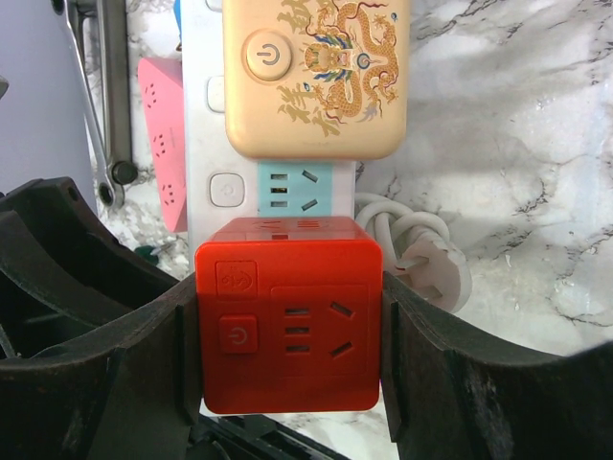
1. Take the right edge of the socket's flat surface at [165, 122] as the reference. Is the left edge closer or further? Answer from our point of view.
further
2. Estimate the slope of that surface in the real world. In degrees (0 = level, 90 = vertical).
6 degrees
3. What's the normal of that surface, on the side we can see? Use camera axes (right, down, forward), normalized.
[-0.69, 0.21, -0.70]
